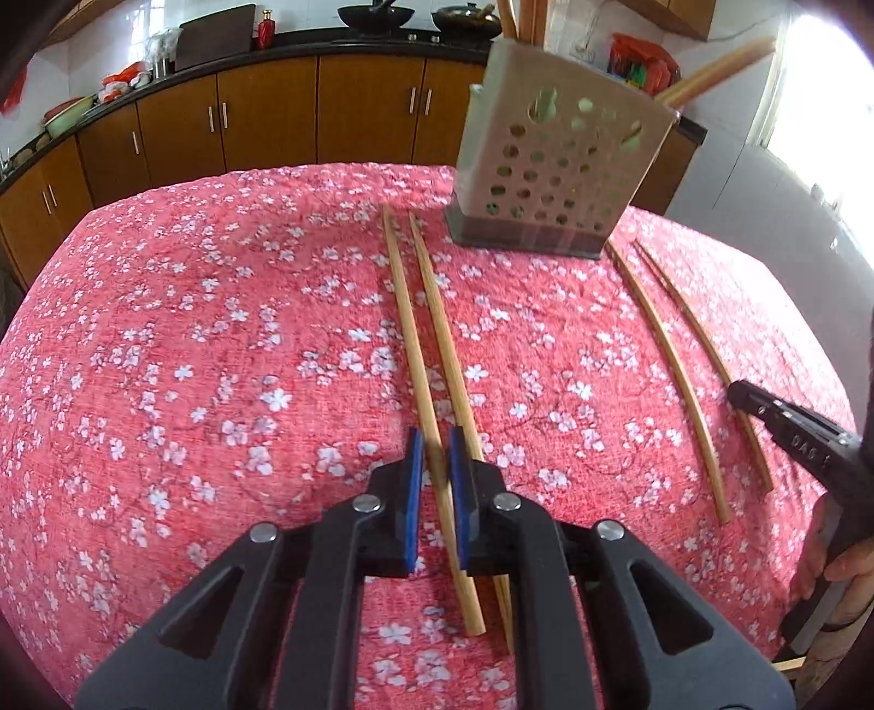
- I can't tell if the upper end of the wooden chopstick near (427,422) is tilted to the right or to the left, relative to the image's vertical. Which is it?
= Left
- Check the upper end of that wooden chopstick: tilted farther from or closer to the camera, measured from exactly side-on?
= Farther
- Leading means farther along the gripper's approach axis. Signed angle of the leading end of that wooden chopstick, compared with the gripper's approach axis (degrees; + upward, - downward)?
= 40
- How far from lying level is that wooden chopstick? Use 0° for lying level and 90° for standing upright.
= 1°
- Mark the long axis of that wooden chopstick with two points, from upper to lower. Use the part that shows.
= (386,205) and (474,635)
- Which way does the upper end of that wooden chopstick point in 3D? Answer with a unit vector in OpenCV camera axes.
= [-0.20, -0.81, 0.56]
